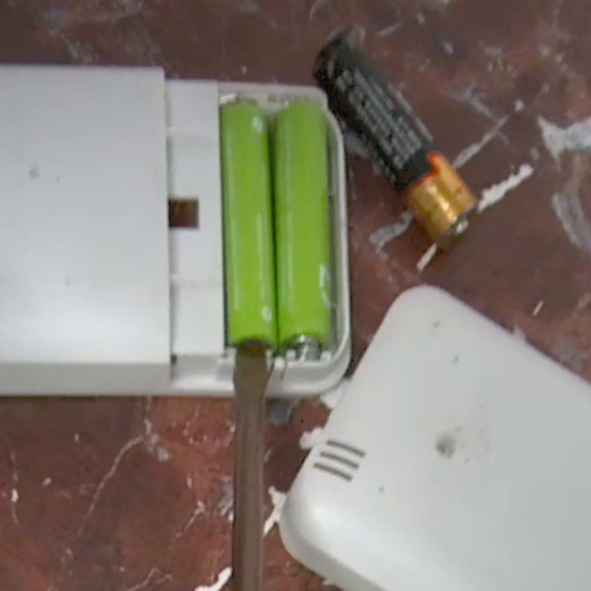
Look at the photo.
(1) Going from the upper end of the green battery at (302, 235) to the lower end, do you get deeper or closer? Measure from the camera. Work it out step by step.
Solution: Ends: lower (304, 355); upper (300, 101)
Axis, upper to lower (right, down, forward): (0.03, 0.87, -0.49)
Result: closer
